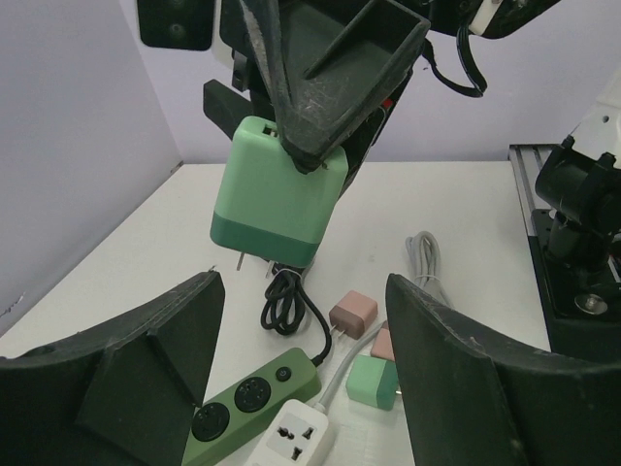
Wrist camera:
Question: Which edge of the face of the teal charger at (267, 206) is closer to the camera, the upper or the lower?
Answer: upper

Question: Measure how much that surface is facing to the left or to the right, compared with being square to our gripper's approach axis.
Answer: right by 2 degrees

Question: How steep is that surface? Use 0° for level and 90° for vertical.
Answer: 80 degrees

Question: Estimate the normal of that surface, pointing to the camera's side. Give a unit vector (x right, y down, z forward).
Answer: [0.00, 0.46, -0.89]

